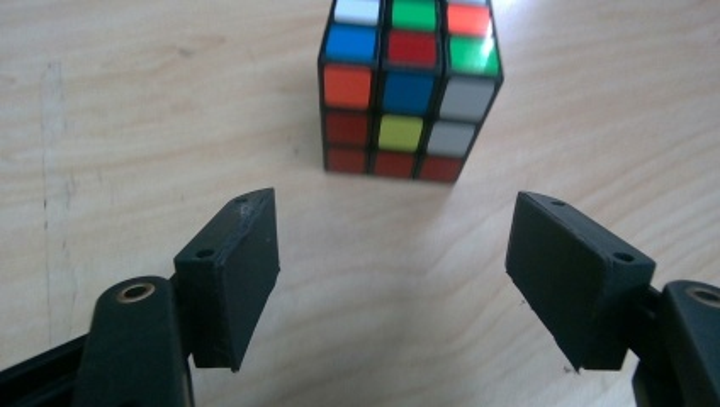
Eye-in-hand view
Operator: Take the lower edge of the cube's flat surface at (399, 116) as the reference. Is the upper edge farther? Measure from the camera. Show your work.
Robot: Normal (right, down, forward): x=-0.09, y=0.84, z=-0.54
Result: no
